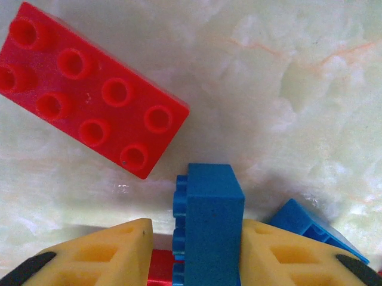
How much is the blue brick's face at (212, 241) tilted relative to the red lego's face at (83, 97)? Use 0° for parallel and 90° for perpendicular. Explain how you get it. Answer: Normal (right, down, forward): [0.00, 0.19, -0.98]
Other normal: [0.04, 0.20, -0.98]
Result: 3°
